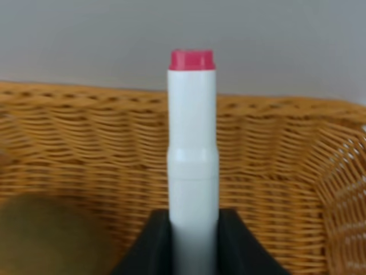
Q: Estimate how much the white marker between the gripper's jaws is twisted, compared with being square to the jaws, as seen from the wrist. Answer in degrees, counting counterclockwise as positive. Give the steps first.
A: Ends: upper (193, 49); lower (193, 274)
Axis, lower to upper (right, down, forward): [-0.01, -0.98, -0.22]
Fingers: [0.00, -0.37, 0.93]
Result: 0
